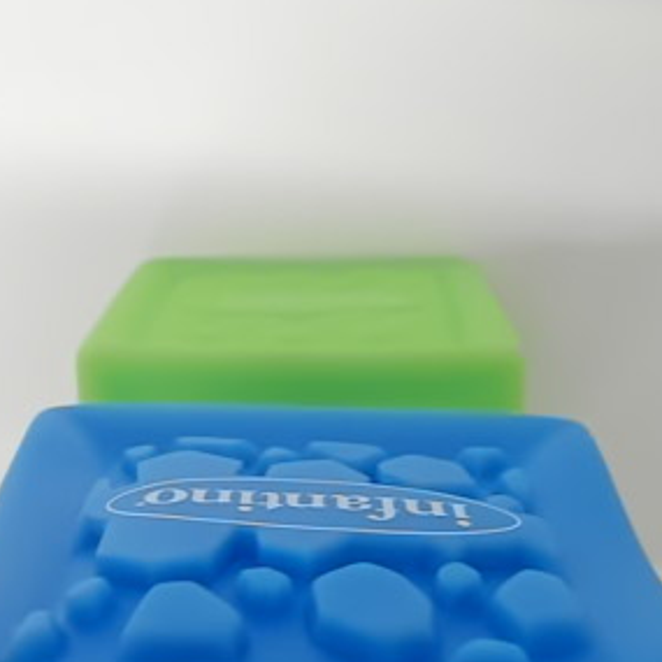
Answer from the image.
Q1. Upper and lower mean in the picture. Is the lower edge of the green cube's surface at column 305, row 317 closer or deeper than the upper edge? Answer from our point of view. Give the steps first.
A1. Normal (right, down, forward): (0.01, -0.96, -0.28)
Result: closer

